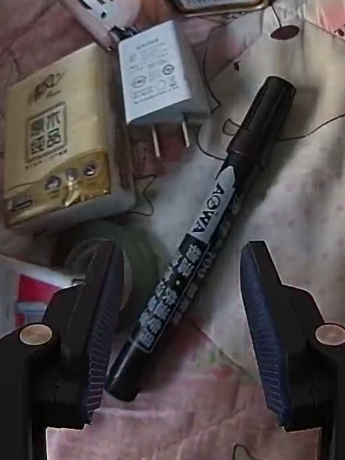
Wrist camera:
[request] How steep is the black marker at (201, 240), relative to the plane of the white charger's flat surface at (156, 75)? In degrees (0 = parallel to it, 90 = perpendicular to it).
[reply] 1 degree
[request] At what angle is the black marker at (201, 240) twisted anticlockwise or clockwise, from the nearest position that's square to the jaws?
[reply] 31 degrees clockwise
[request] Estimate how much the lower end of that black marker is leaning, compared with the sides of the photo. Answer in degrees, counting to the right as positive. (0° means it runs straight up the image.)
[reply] -28
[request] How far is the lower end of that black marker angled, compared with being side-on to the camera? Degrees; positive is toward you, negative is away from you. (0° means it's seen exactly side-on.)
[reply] -1
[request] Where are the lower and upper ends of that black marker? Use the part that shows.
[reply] (112, 395) and (283, 79)
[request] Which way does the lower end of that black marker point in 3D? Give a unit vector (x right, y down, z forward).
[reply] x=-0.48, y=0.88, z=0.03
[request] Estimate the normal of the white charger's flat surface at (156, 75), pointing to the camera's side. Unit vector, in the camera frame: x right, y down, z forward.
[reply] x=-0.41, y=-0.17, z=-0.89
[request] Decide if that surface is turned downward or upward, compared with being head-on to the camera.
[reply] upward
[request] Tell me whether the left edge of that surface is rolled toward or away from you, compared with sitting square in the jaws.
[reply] away from me
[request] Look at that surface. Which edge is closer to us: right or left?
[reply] the right edge
